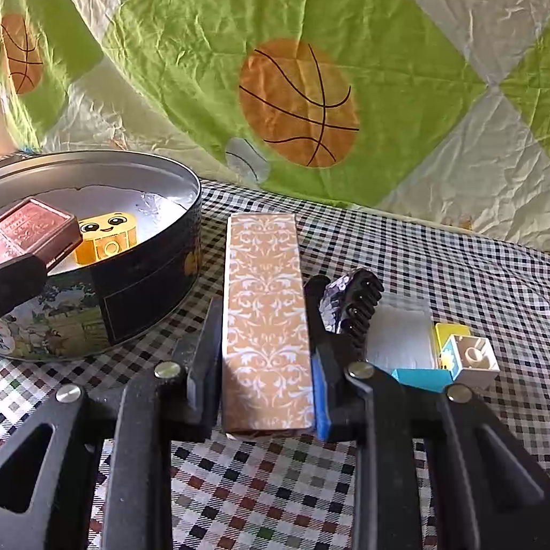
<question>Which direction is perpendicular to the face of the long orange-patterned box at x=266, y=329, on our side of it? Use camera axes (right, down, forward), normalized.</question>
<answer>x=0.01, y=-0.56, z=-0.83</answer>
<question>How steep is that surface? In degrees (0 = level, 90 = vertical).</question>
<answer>21 degrees</answer>
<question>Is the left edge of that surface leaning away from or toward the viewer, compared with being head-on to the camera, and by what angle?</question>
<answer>Away by 1 degree</answer>
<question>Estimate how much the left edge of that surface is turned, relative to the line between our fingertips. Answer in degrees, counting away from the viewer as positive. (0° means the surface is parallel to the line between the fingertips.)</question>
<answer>2</answer>
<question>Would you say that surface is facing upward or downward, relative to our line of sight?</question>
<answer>Up</answer>
